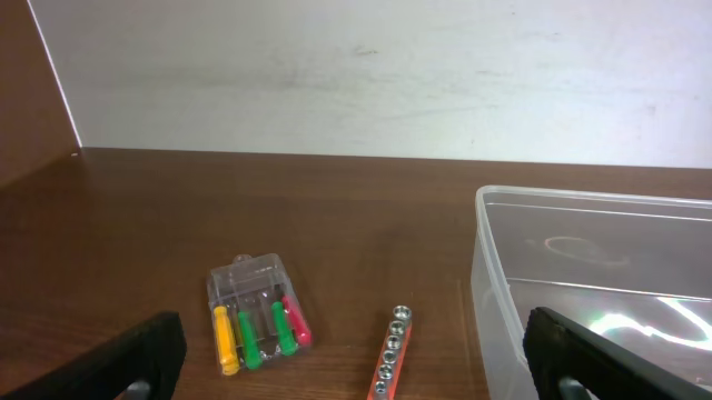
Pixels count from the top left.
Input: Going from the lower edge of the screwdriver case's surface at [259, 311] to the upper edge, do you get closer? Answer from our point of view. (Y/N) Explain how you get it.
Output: Normal (right, down, forward): x=-0.06, y=-0.84, z=-0.55
Result: N
